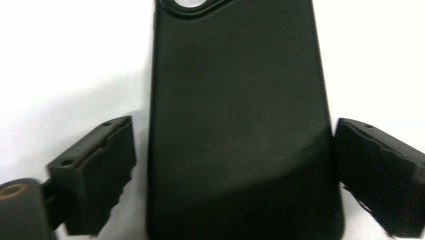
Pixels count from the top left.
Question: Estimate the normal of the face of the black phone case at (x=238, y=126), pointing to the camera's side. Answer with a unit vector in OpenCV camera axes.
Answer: x=-0.03, y=-0.18, z=-0.98

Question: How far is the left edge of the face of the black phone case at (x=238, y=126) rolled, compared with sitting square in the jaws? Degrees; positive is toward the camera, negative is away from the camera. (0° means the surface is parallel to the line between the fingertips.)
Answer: -2

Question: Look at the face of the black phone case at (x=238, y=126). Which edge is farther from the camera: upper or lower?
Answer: the upper edge

